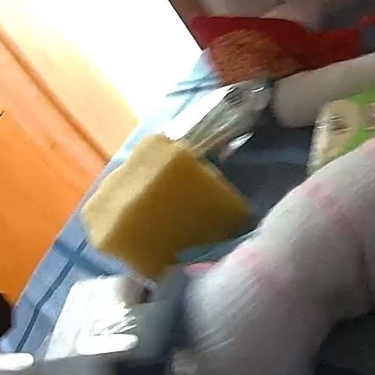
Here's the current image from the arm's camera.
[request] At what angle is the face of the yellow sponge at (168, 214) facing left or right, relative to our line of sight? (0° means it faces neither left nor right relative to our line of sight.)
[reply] Right by 22 deg.
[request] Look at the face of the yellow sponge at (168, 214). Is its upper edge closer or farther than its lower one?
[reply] Closer.
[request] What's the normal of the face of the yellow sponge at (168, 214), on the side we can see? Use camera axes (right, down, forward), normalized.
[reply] (0.41, 0.20, -0.89)
